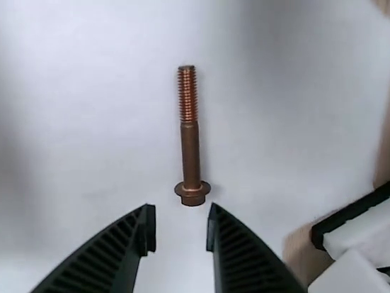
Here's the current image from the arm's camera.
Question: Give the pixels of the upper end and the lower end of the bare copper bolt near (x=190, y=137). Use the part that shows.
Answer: (x=186, y=65) and (x=193, y=206)

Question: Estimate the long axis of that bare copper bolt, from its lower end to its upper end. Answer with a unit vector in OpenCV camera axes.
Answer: [-0.05, -0.94, -0.33]

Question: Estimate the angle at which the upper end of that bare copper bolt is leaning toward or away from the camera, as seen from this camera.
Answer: 19° toward

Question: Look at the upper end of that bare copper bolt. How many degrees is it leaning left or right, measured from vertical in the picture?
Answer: 3° left

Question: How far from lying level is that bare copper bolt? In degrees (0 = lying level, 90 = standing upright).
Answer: 3°

